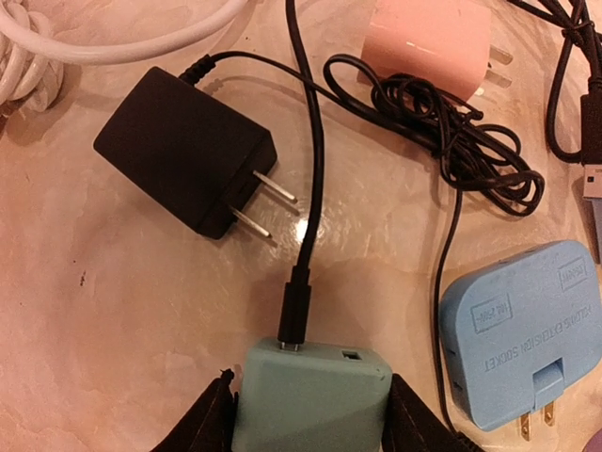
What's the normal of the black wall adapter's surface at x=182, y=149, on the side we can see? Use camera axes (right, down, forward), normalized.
[-0.05, -0.14, -0.99]
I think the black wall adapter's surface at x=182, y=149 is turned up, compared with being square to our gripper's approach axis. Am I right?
Yes.
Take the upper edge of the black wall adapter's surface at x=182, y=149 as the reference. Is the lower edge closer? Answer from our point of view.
Yes.
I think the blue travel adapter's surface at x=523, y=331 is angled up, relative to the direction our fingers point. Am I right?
Yes.
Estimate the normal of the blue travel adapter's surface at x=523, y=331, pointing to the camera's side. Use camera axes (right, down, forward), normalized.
[-0.03, -0.13, -0.99]
